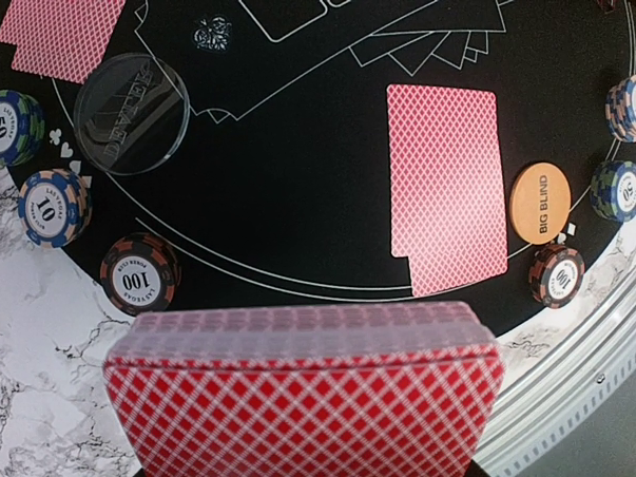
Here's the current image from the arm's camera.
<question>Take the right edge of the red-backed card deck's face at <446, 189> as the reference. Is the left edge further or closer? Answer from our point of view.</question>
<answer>closer</answer>
